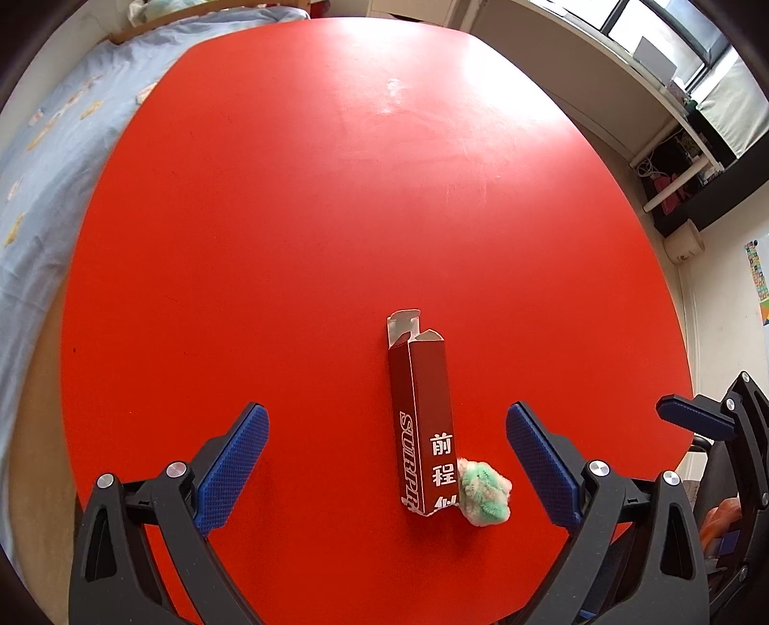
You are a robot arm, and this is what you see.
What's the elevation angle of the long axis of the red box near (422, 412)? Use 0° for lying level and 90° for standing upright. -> 1°
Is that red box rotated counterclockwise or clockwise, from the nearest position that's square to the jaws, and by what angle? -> 7° CCW
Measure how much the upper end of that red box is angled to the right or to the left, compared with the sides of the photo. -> 6° left
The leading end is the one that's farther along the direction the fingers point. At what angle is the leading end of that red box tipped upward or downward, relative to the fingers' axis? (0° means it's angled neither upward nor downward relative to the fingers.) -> 58° up
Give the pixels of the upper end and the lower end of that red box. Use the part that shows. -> (410, 309) and (432, 515)
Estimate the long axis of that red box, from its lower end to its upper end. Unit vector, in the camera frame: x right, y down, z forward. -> (-0.09, -0.94, 0.33)
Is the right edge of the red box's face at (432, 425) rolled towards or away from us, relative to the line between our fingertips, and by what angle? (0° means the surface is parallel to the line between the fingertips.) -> 7° away
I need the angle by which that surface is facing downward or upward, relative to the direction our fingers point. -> 33° up
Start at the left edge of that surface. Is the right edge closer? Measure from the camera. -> No
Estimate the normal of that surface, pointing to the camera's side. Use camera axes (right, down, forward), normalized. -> (0.13, -0.34, -0.93)
